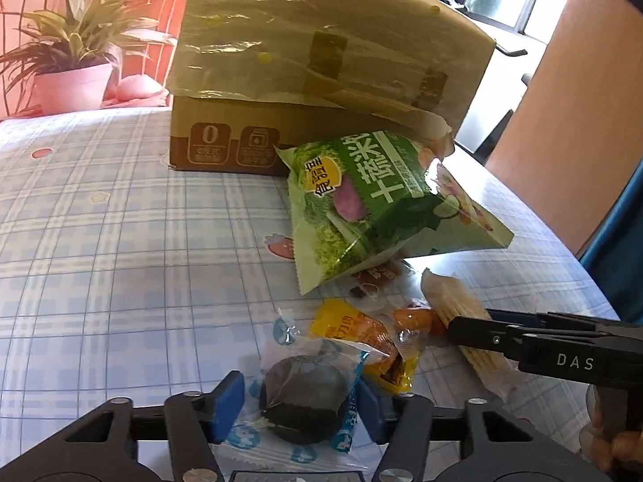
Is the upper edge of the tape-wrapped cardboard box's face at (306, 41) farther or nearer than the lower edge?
nearer

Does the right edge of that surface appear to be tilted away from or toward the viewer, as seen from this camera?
away from the viewer

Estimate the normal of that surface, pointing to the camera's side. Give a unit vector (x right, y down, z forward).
(0.25, 0.67, -0.70)

